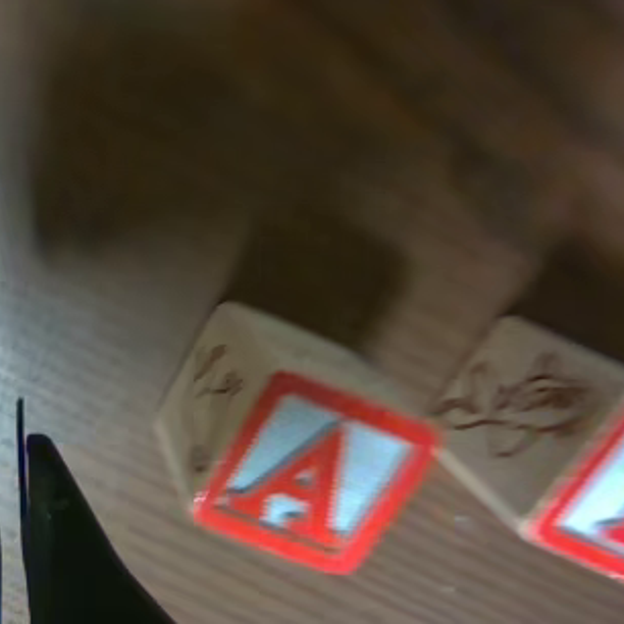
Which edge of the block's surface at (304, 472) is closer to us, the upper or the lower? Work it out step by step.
Normal (right, down, forward): x=0.36, y=0.34, z=-0.87
Result: upper
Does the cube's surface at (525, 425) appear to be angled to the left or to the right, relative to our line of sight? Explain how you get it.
Normal (right, down, forward): x=-0.78, y=-0.44, z=-0.44
Result: left
